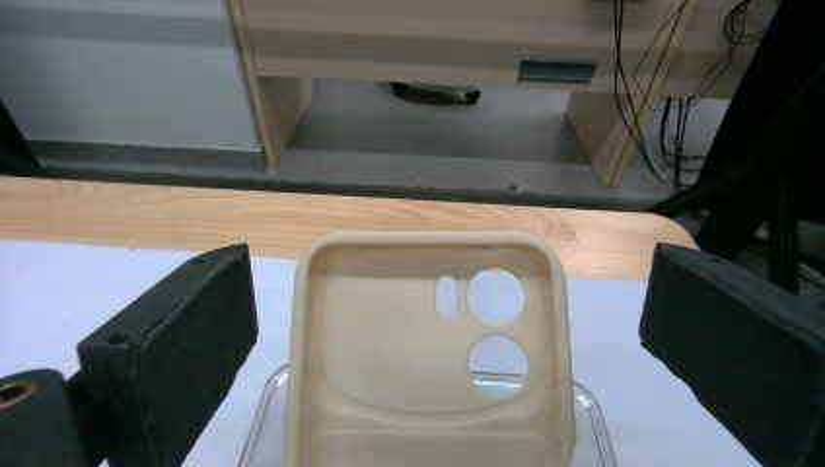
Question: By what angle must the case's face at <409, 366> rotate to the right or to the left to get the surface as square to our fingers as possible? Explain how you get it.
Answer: Normal (right, down, forward): (0.06, -0.26, -0.96)
Fingers: (-0.01, -0.30, 0.96)
Result: turn it left by 3 degrees

